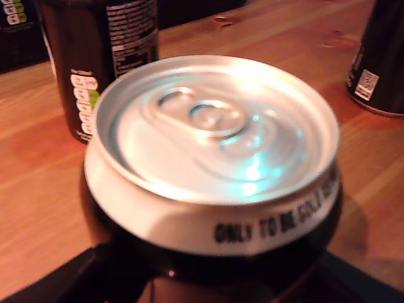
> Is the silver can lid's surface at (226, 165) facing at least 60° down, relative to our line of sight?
Nope.
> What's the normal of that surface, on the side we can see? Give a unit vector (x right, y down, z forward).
[0.06, -0.76, -0.65]
